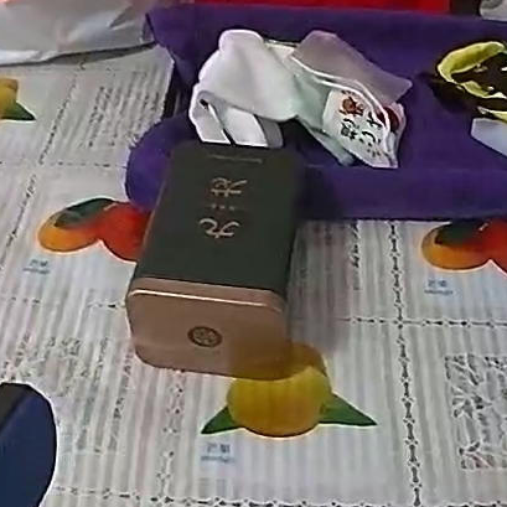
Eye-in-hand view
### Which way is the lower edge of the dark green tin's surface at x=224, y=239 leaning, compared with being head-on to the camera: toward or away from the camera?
Toward.

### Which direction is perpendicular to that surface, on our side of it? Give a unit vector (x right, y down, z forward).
(-0.02, -0.68, -0.73)

